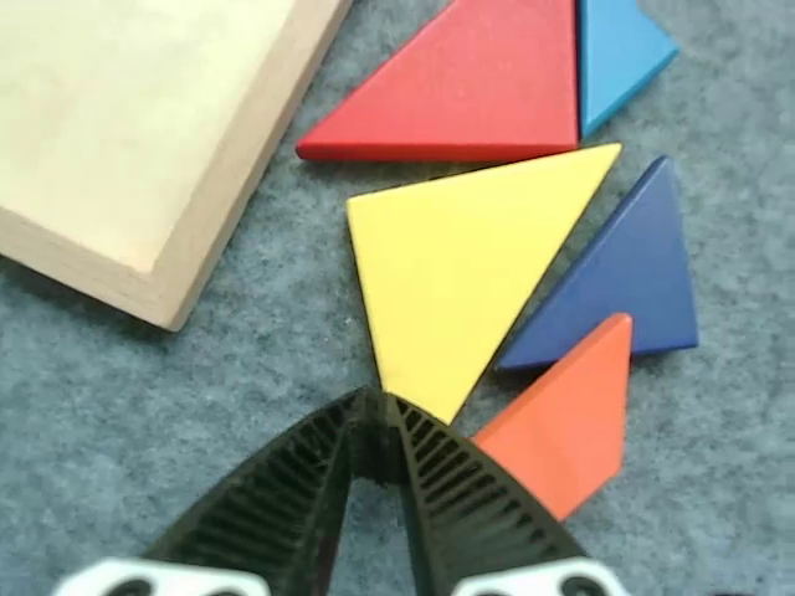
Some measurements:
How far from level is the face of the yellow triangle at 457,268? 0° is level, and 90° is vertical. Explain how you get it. Normal (right, down, forward): [0.01, -0.10, -0.99]
Up: [0.03, -0.11, -0.99]
Result: 2 degrees
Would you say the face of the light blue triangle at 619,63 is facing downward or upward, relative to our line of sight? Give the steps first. Normal (right, down, forward): [0.02, -0.12, -0.99]
Result: up
